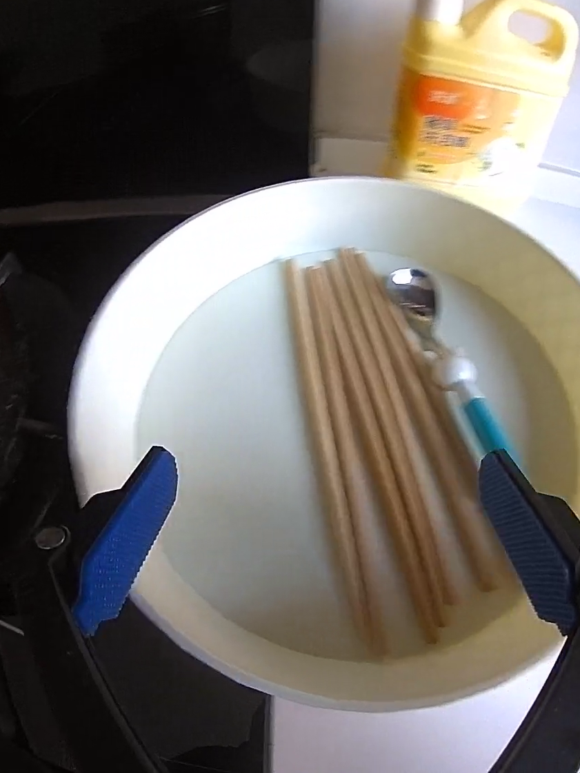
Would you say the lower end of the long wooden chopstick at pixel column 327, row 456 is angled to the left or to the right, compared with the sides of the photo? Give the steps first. Ends: lower column 368, row 648; upper column 289, row 260
Result: to the right
